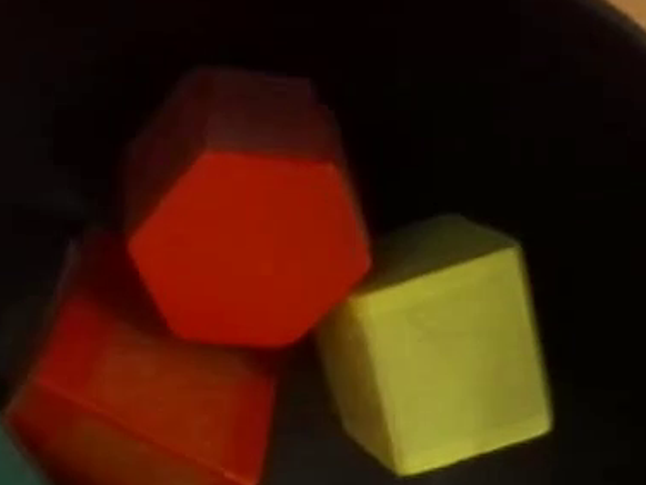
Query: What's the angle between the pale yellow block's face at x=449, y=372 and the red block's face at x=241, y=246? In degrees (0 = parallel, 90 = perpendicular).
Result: 34 degrees
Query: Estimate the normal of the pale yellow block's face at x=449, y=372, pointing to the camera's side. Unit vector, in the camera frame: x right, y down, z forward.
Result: x=0.01, y=-0.02, z=-1.00
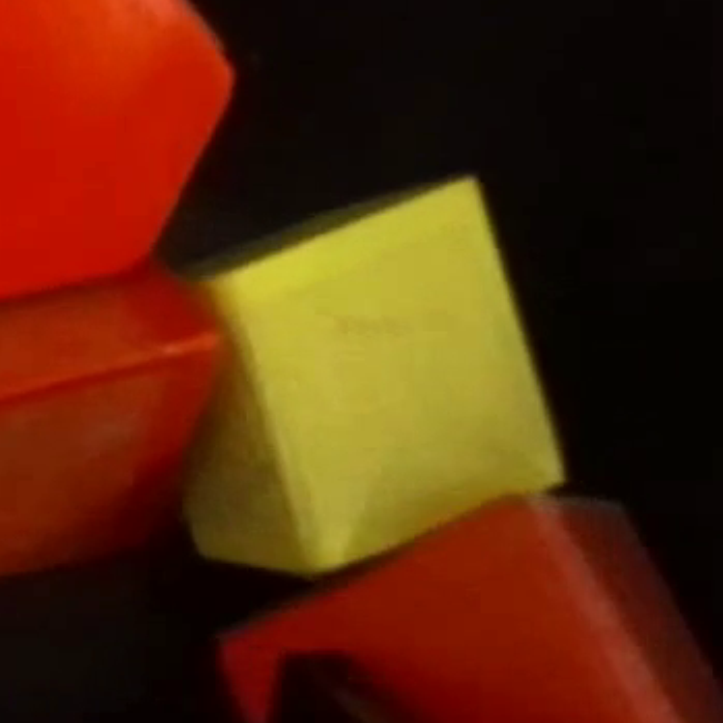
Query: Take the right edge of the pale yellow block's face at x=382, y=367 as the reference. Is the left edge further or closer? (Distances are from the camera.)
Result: closer
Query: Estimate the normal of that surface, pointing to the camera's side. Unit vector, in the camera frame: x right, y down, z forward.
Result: x=0.52, y=-0.11, z=-0.85
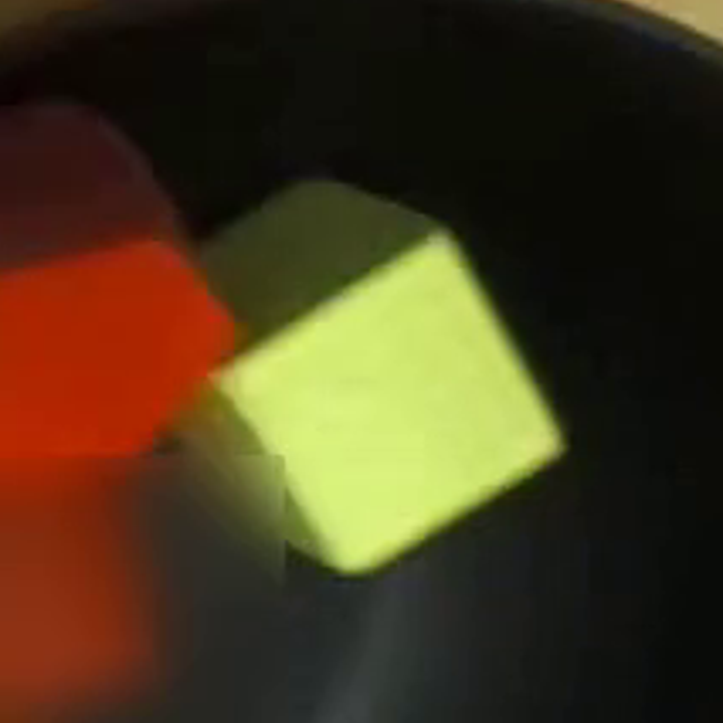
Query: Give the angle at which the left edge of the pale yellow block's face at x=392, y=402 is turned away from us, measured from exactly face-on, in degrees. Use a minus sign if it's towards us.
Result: -4
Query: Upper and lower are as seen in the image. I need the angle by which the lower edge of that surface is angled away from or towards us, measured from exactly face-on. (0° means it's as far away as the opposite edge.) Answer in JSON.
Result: {"direction": "away", "degrees": 7}
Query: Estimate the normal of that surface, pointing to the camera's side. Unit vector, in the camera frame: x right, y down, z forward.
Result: x=0.06, y=0.11, z=-0.99
